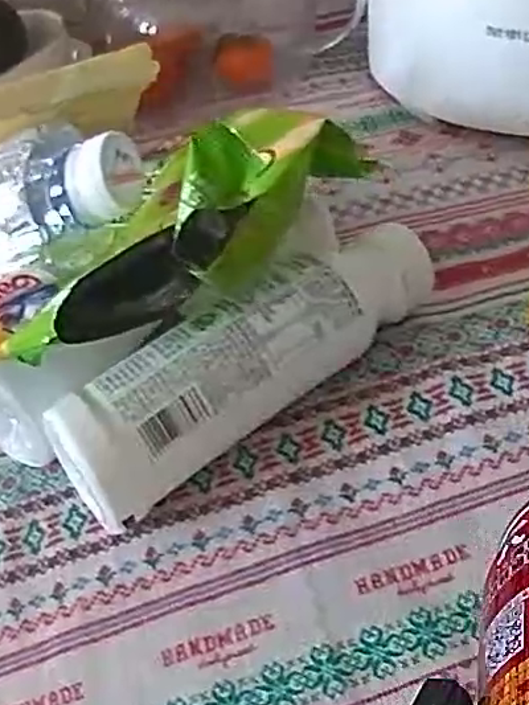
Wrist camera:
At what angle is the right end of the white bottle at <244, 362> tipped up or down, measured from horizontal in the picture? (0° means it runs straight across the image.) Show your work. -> Ends: right <424, 249>; left <74, 487>
Result: up by 34°
